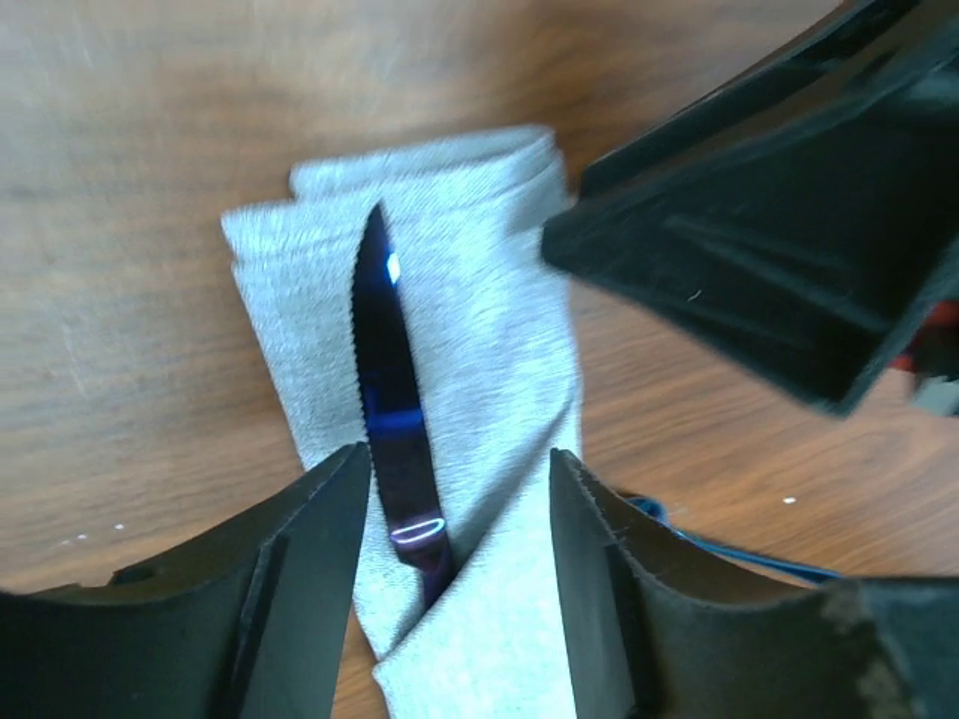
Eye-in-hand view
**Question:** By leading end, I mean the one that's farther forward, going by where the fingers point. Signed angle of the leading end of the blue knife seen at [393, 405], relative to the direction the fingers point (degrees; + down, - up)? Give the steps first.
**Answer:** Ends: upper [360, 208]; lower [428, 606]
Axis, lower to upper (right, down, forward): (-0.08, -0.90, -0.42)
Fingers: (0.00, -0.74, 0.67)
Result: -67

